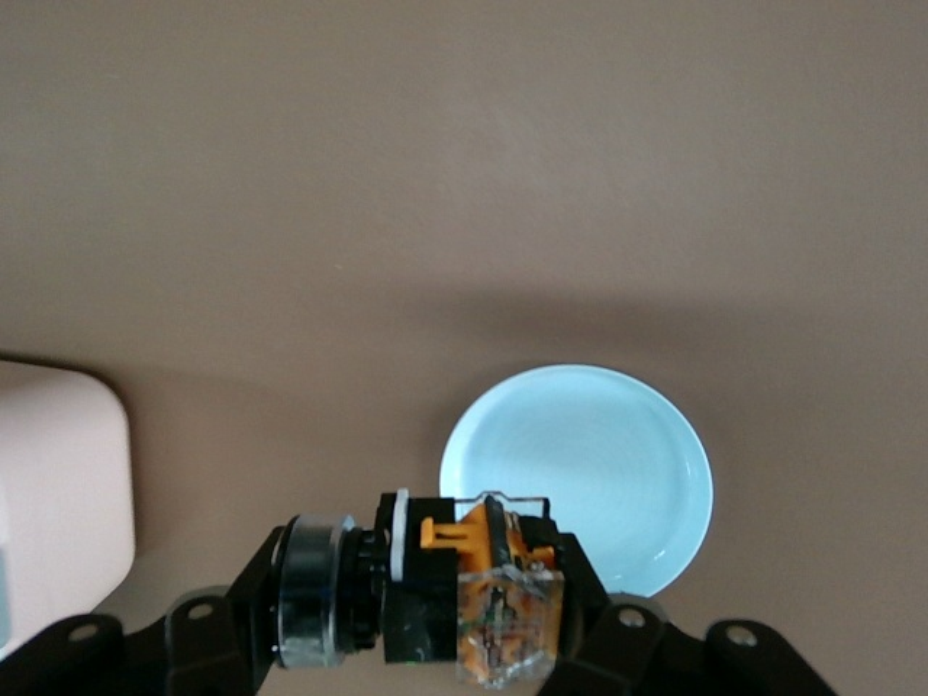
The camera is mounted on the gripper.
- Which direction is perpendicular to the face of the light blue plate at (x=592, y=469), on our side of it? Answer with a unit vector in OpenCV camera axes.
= (-0.17, 0.18, -0.97)
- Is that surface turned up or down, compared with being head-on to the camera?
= down
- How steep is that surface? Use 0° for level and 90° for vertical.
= 1°
